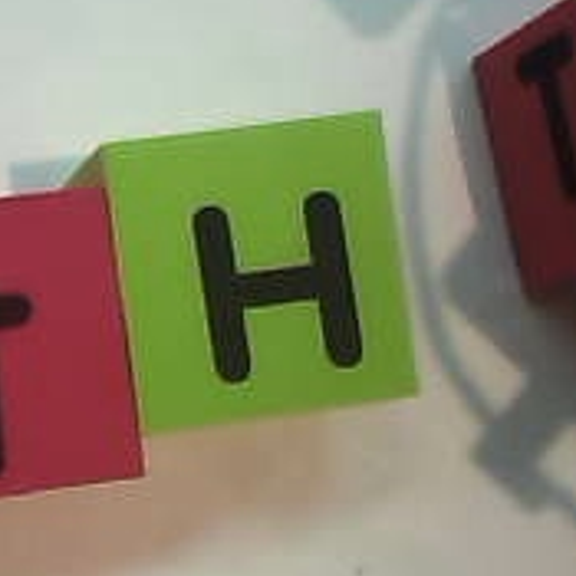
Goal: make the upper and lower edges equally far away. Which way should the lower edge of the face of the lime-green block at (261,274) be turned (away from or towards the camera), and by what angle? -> turn it away from the camera by 5°
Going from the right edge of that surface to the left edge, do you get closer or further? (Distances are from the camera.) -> closer
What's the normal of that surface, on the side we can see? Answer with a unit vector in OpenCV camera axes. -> x=0.29, y=-0.07, z=-0.95
